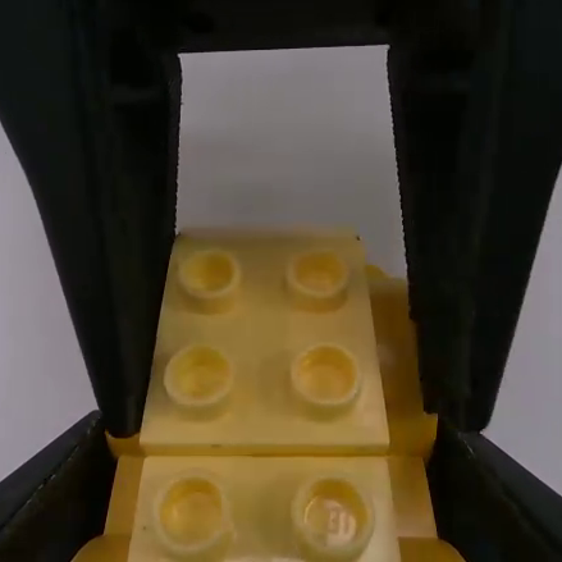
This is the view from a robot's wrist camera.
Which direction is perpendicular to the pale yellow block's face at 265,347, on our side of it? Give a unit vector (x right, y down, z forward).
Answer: (0.01, -0.60, -0.80)
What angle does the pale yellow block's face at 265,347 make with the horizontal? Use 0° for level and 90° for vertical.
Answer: 1°
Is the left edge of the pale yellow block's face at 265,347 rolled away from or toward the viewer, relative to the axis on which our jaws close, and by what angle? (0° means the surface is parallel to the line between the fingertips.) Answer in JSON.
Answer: {"direction": "away", "degrees": 1}
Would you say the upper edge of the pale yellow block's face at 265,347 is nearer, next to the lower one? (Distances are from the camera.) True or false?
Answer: false
